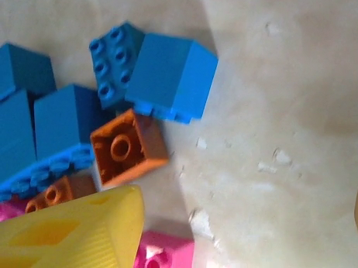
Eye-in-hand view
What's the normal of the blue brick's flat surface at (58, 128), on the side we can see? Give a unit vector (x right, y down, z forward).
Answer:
[-0.52, -0.11, -0.85]
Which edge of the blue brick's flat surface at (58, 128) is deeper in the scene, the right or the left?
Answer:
left
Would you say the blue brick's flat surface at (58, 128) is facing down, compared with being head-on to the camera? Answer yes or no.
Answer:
no
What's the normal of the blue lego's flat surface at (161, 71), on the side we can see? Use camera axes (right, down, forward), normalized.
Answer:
[-0.52, -0.11, -0.85]
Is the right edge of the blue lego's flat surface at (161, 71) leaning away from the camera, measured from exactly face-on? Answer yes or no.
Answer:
no
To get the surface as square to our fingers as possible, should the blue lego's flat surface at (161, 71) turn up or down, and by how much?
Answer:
turn it down by 41 deg
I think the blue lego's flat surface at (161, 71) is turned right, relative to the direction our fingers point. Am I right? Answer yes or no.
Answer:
no
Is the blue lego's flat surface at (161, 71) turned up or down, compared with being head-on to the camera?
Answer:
up
